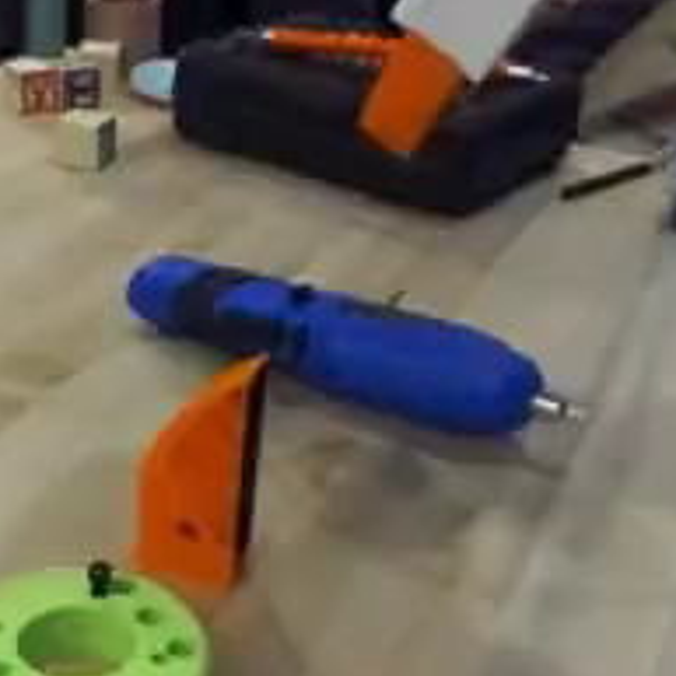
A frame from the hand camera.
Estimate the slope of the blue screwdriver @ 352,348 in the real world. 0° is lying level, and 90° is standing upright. 0 deg
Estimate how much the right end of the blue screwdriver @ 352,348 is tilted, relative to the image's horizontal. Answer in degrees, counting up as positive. -18
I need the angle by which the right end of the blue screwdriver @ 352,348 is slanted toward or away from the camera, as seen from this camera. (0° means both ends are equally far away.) Toward the camera by 23 deg
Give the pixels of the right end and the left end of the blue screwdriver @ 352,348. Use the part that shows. 579,424 and 132,274
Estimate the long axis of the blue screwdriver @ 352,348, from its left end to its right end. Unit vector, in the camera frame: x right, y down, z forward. (0.87, 0.30, -0.39)
